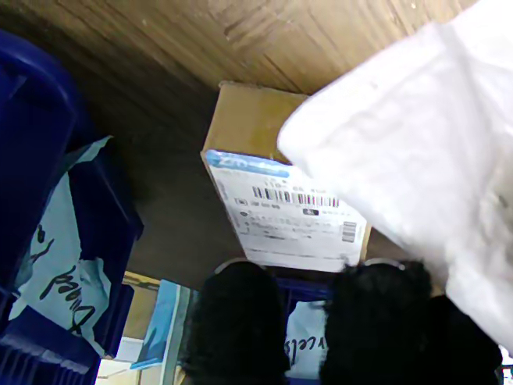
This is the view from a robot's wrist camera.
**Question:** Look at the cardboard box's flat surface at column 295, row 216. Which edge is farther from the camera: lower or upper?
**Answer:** The lower edge.

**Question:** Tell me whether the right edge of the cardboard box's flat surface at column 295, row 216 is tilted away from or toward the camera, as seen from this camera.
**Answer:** Toward.

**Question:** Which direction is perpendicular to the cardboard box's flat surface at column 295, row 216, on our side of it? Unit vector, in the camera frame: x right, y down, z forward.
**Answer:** x=-0.13, y=0.85, z=-0.50

